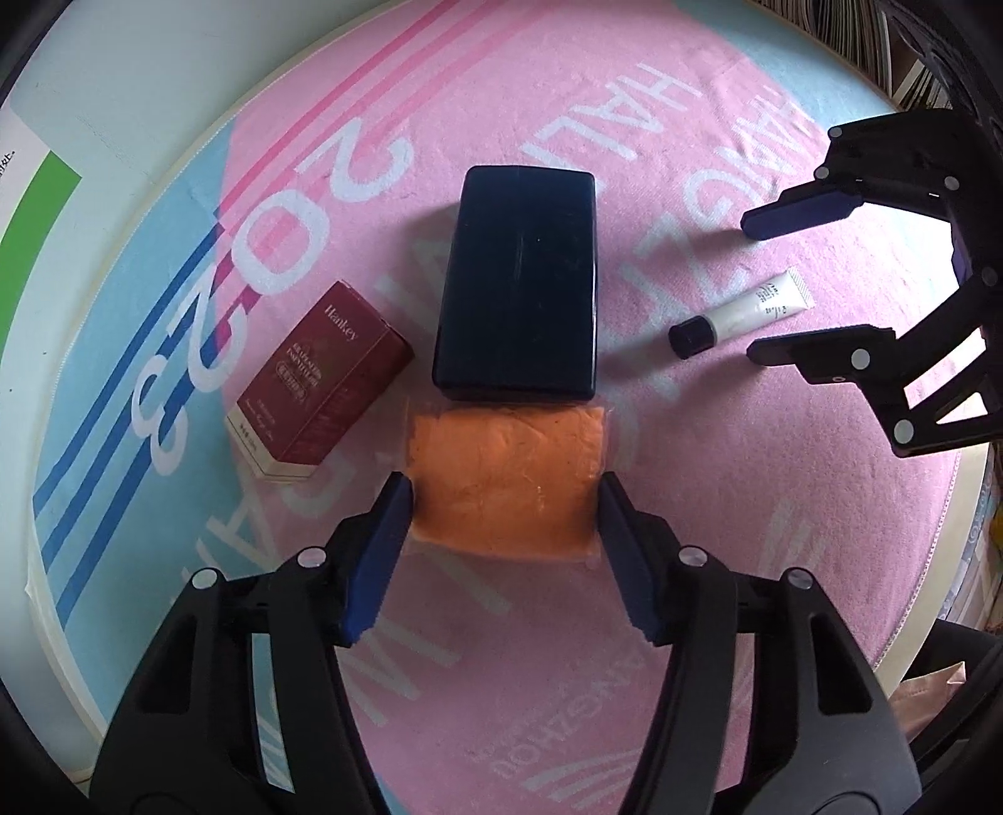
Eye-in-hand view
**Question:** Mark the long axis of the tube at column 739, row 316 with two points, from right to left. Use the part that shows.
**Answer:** column 806, row 284 and column 671, row 347

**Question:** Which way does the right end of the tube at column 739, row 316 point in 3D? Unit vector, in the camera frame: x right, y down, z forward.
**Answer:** (0.92, -0.39, 0.09)

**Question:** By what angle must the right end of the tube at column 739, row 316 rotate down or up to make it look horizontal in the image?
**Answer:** Turn it 25 deg down

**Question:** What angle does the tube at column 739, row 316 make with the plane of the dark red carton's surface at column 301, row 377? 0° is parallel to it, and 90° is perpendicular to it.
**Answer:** 4 deg

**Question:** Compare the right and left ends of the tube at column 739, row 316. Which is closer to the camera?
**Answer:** The left end

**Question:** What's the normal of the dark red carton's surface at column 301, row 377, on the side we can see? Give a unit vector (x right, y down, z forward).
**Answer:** (-0.05, -0.15, -0.99)

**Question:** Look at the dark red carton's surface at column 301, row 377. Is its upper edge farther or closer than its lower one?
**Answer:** Farther

